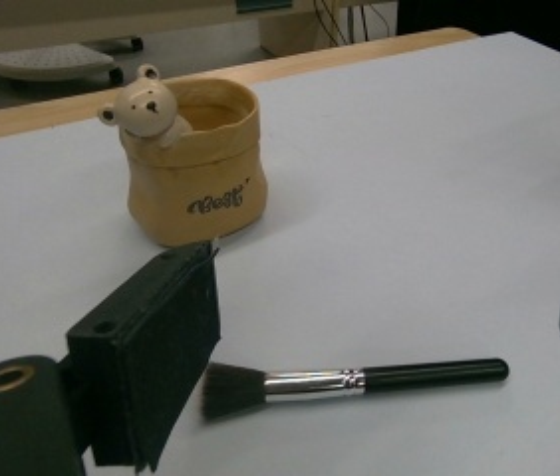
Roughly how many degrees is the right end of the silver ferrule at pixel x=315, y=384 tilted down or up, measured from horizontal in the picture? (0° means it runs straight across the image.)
Up by 4 degrees

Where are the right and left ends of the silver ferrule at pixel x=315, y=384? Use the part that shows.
x=364, y=381 and x=265, y=388

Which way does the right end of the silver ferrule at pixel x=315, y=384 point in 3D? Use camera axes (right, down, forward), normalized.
x=1.00, y=-0.03, z=-0.03

